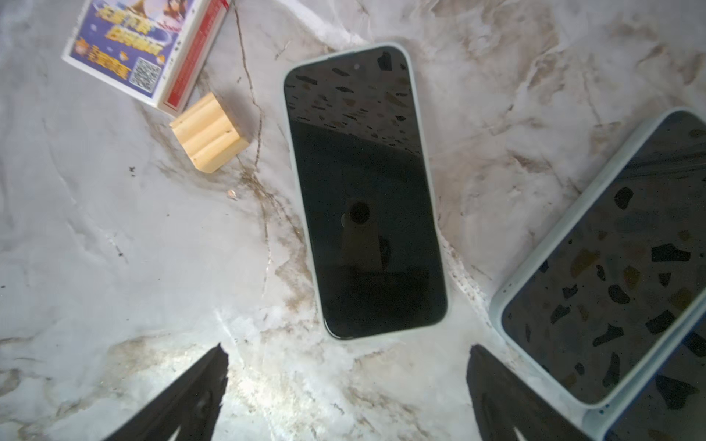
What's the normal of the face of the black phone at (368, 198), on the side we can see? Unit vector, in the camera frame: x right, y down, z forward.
[-0.02, 0.02, -1.00]
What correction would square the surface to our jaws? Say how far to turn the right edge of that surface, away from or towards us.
Turn it away from us by 3 deg
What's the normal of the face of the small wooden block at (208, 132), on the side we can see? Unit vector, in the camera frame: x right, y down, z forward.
[-0.03, 0.02, -1.00]
